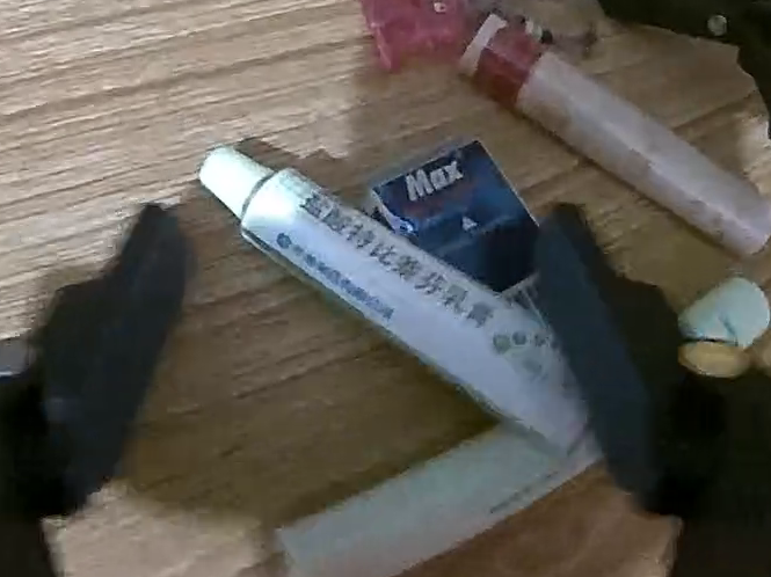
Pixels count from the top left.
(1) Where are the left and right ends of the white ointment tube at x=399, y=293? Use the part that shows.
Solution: x=209, y=152 and x=596, y=420
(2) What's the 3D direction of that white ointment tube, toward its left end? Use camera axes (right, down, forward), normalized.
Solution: [-0.80, -0.58, 0.18]
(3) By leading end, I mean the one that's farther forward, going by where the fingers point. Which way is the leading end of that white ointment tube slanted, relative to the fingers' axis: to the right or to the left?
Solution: left
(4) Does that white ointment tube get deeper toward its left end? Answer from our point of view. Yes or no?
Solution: yes
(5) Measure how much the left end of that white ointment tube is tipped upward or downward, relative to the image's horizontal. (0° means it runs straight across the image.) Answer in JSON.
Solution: {"direction": "up", "degrees": 35}
